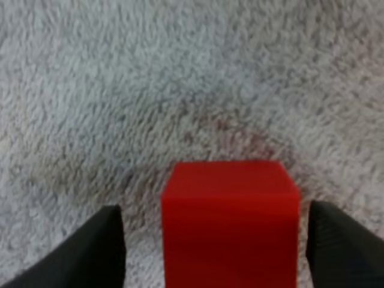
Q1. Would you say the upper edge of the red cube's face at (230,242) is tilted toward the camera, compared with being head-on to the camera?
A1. Yes.

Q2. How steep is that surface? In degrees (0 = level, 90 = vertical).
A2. 3°.

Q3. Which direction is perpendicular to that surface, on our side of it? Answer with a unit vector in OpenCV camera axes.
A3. x=-0.06, y=0.23, z=-0.97

